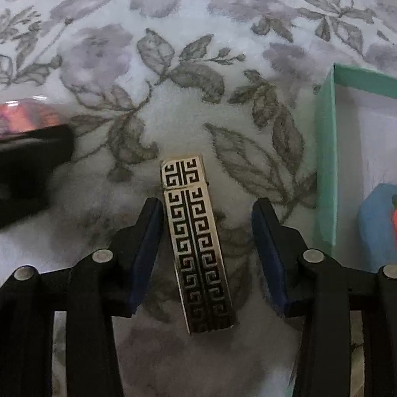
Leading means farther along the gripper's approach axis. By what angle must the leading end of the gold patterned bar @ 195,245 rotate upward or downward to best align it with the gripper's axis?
turn it down by 45°
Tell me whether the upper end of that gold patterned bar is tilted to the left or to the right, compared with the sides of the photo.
left
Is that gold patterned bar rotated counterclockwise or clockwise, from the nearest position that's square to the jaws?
CCW
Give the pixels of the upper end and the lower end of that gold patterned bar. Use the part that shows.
182,157 and 210,331
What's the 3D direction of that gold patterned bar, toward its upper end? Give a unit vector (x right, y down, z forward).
x=-0.15, y=-0.95, z=0.28
